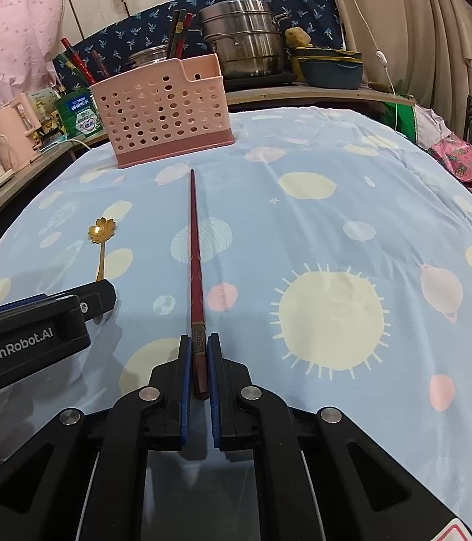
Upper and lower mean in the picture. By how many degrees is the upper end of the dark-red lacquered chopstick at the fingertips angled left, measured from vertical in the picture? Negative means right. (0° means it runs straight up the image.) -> 2
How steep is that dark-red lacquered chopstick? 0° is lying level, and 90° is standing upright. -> 1 degree
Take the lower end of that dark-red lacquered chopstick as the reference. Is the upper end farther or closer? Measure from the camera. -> farther
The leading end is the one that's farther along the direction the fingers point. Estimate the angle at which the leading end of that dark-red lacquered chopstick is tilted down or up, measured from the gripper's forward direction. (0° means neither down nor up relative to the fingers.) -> 30 degrees up
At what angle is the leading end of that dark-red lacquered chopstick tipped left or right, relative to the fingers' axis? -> 3 degrees left
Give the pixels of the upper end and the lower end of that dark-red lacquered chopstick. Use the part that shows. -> column 192, row 169 and column 201, row 399
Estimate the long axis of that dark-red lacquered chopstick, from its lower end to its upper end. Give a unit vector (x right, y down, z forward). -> x=-0.14, y=-0.68, z=0.72
